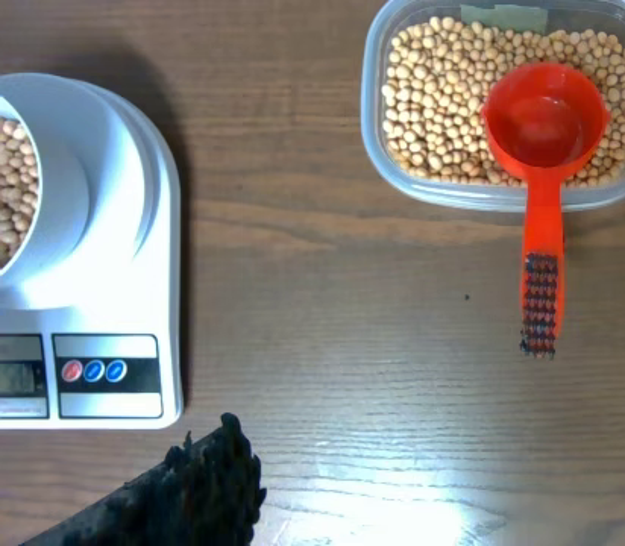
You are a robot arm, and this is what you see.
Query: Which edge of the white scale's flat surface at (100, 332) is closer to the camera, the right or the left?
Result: The right edge.
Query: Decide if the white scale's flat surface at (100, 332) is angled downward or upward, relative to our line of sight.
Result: Downward.
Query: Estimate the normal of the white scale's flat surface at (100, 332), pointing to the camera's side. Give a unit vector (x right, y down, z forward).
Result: x=-0.33, y=0.12, z=-0.94
